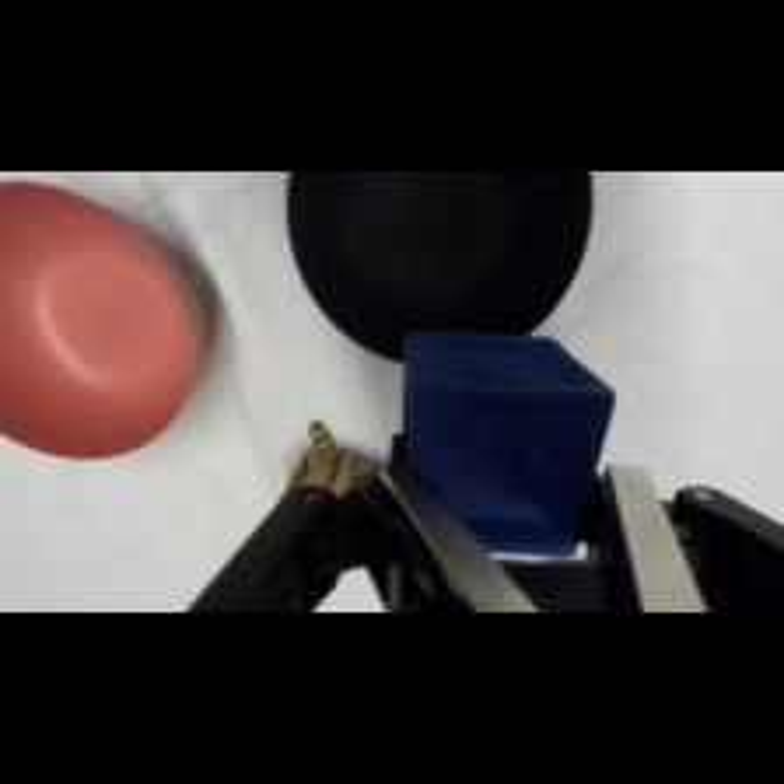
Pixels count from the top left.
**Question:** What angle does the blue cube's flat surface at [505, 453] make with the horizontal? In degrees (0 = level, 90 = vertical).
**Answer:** 4 degrees

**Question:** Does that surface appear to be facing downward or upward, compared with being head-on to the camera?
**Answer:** down

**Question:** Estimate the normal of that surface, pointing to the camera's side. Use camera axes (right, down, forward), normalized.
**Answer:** x=-0.07, y=0.32, z=-0.95

